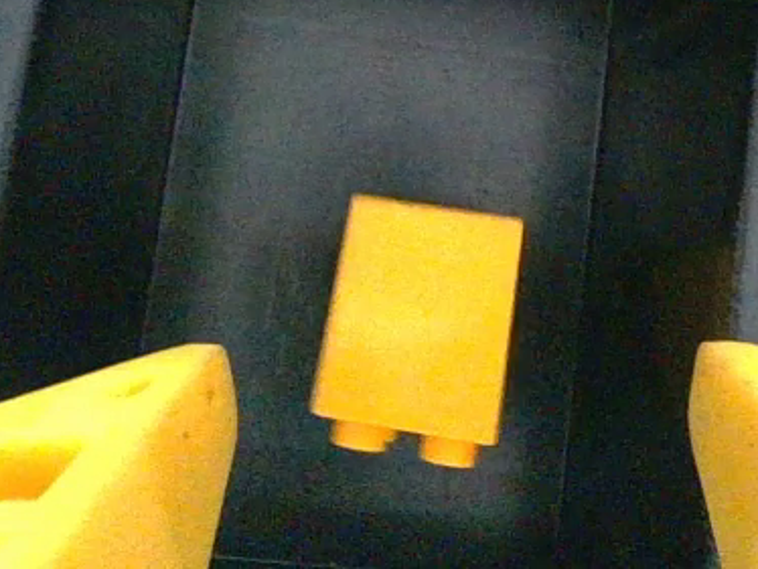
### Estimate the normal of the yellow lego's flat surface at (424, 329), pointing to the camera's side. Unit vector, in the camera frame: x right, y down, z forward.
x=-0.06, y=0.10, z=-0.99

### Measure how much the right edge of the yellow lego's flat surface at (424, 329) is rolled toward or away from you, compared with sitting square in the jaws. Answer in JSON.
{"direction": "away", "degrees": 2}

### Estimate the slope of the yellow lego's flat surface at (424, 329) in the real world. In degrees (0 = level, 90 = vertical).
3°

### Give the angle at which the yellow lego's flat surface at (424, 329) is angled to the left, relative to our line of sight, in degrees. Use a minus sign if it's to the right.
0

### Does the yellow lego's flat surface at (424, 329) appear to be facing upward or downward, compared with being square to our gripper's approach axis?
up

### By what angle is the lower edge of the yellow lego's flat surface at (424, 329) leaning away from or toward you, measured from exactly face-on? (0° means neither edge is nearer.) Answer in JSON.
{"direction": "away", "degrees": 9}

